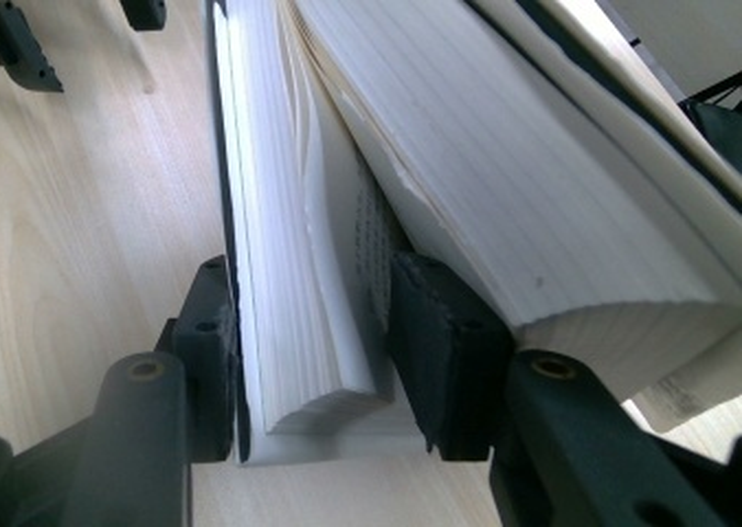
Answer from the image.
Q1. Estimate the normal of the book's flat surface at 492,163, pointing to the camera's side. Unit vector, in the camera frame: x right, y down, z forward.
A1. (0.03, -0.39, -0.92)

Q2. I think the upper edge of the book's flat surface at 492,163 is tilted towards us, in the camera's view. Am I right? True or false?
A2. false

